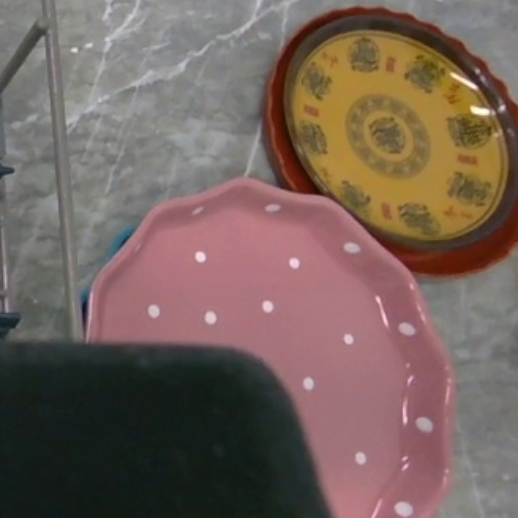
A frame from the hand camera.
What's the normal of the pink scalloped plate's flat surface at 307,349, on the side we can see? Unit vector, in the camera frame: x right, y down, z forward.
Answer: x=0.55, y=-0.09, z=-0.83
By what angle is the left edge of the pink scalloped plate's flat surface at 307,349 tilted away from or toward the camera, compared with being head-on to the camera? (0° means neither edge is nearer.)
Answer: 36 degrees toward
